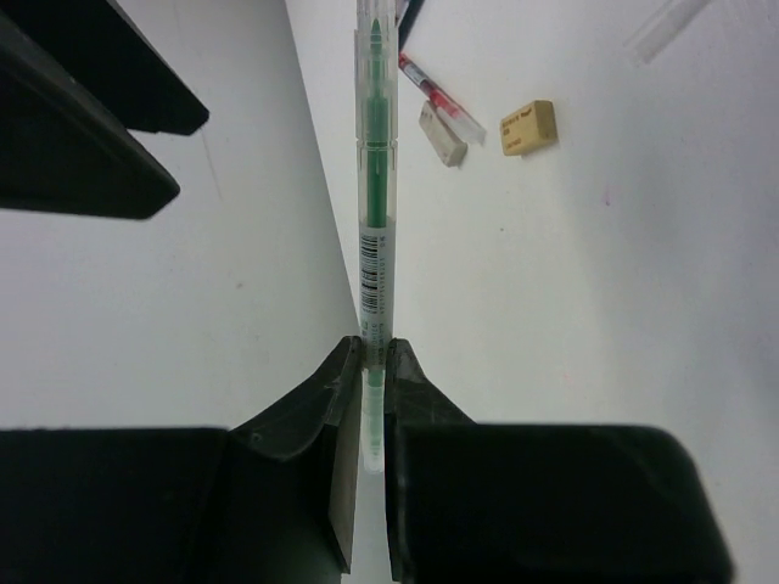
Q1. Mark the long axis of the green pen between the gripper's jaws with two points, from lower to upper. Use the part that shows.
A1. column 374, row 471 and column 378, row 0

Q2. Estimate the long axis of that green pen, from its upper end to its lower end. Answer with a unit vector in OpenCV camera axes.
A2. x=-0.02, y=0.86, z=0.50

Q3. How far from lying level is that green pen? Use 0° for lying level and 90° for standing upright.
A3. 2°

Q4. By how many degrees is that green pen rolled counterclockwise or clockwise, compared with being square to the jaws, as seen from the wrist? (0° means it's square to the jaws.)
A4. 2° clockwise

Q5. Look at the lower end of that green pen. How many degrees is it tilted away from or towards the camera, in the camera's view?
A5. 31° away

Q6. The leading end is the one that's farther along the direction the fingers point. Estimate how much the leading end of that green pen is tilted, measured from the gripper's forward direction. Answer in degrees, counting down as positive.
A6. -70

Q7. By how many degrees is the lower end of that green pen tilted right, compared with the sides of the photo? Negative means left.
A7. 0

